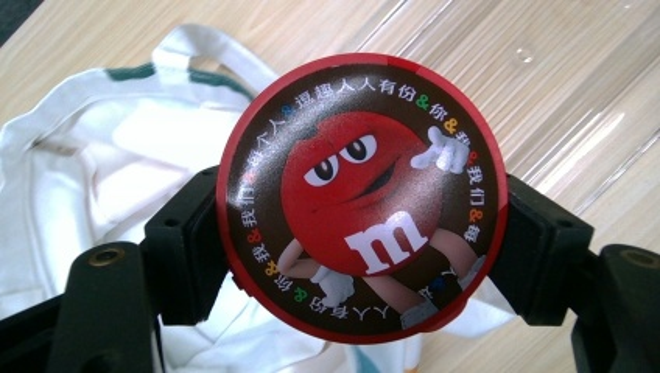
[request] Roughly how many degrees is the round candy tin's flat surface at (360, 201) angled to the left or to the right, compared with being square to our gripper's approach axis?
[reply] left by 1 deg
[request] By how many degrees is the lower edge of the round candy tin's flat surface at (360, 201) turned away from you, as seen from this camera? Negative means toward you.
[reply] 7
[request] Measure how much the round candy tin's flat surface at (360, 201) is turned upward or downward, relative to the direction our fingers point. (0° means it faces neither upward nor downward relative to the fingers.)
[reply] up by 13 deg
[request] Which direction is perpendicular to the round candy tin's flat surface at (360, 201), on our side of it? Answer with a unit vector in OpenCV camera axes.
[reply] (-0.02, 0.08, -1.00)
